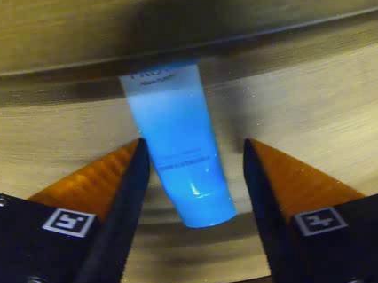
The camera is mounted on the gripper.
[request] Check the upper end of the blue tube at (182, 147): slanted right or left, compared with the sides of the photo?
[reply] left
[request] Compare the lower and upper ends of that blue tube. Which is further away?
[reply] lower
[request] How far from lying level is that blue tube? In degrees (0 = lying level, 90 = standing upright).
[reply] 2°
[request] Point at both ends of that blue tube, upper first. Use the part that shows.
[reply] (157, 66) and (211, 226)
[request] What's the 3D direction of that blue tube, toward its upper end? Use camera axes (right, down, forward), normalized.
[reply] x=-0.25, y=-0.92, z=-0.31
